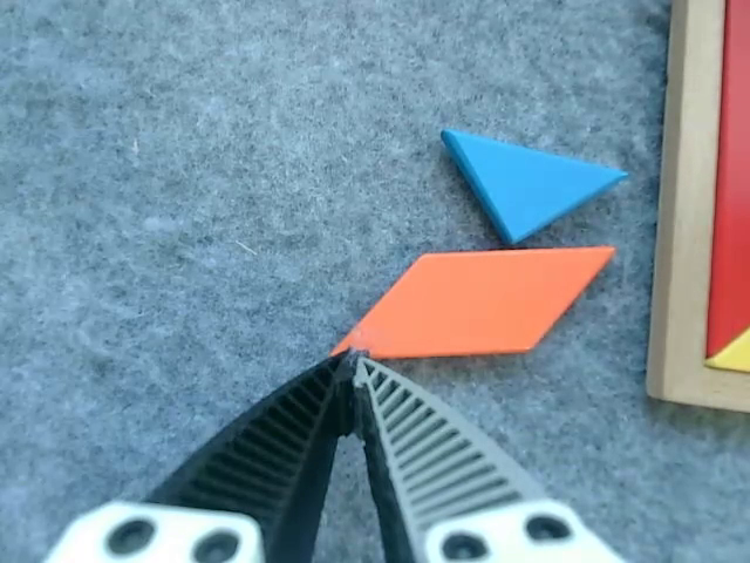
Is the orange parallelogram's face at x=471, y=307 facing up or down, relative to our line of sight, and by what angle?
up by 3°

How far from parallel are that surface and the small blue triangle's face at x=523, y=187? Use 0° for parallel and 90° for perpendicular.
3°

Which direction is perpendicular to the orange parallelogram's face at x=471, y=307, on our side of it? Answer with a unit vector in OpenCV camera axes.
x=-0.02, y=-0.10, z=-0.99

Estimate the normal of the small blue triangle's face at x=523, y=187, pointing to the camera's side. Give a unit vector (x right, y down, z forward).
x=-0.02, y=-0.05, z=-1.00

